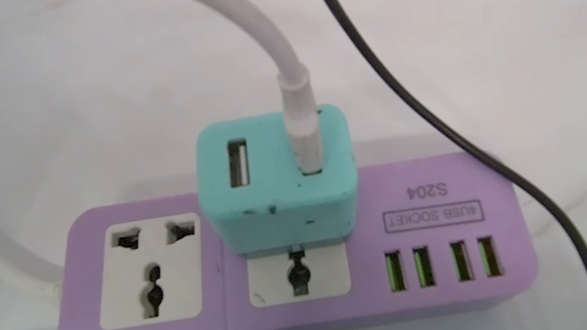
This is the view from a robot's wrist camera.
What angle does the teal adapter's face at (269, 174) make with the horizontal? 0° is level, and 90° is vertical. 3°
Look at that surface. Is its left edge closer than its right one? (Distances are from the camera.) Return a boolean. false
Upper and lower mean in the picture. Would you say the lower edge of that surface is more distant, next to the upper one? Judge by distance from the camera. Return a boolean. false
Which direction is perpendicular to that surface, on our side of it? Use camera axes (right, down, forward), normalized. (-0.11, -0.40, -0.91)
